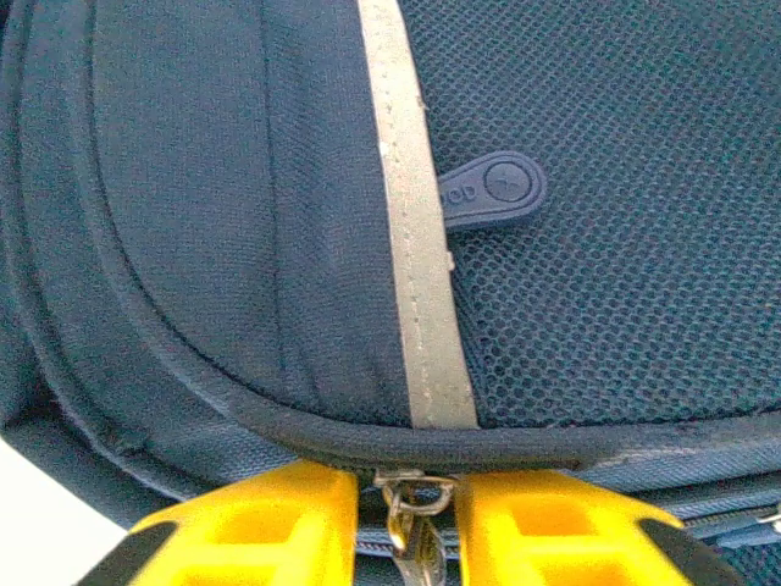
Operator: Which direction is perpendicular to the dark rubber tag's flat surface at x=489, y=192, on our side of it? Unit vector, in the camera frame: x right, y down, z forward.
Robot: (-0.02, -0.22, -0.98)
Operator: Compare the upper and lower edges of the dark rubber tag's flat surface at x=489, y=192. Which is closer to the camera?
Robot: The lower edge.
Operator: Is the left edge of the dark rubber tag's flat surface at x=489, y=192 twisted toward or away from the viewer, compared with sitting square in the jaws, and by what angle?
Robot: 0 deg.
